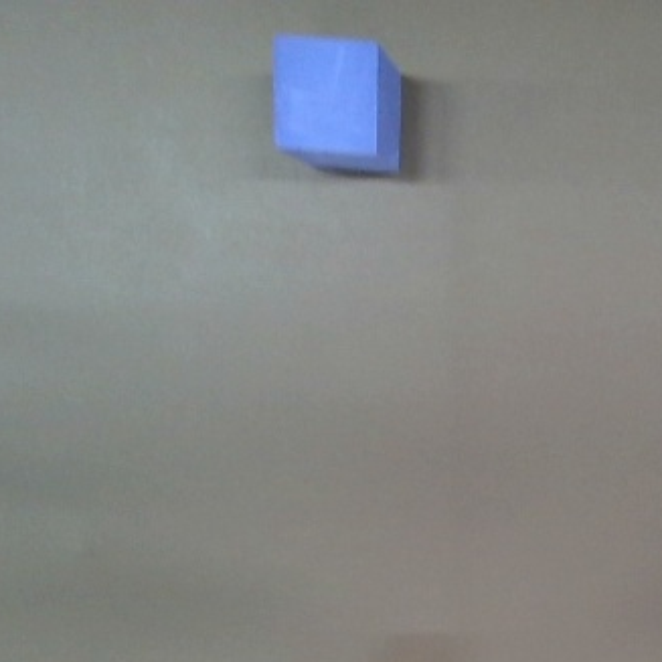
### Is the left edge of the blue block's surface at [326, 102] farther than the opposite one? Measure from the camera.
yes

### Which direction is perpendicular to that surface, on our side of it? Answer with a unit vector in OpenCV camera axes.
(-0.29, 0.04, -0.96)

